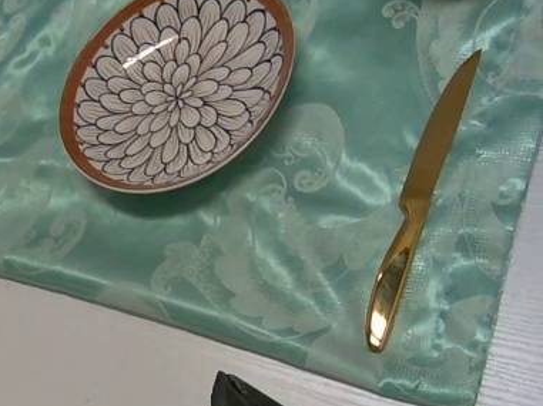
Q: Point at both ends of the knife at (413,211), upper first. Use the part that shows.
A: (468,49) and (367,349)
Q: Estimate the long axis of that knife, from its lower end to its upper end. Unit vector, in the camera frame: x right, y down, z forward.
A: [0.29, -0.88, 0.37]
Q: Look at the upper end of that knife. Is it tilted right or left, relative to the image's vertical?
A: Right
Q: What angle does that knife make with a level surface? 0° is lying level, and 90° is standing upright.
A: 1 degree
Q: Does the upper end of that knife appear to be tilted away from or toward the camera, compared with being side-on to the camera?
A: Away
